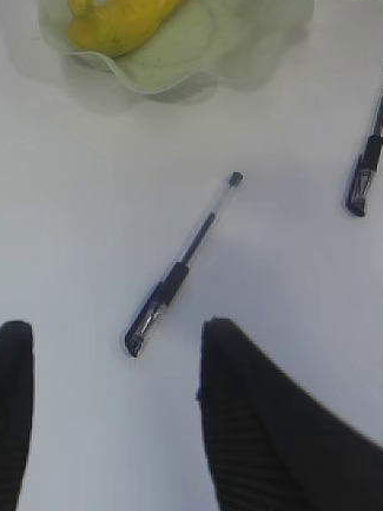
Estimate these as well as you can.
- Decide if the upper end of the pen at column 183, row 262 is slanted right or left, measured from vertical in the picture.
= Right.
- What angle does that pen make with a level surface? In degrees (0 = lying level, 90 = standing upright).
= 5 deg.
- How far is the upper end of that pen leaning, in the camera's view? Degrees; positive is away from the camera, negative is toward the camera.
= 28
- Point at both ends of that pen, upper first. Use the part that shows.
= column 239, row 173 and column 127, row 352
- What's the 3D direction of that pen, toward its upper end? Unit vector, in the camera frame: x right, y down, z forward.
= x=0.46, y=-0.75, z=0.47
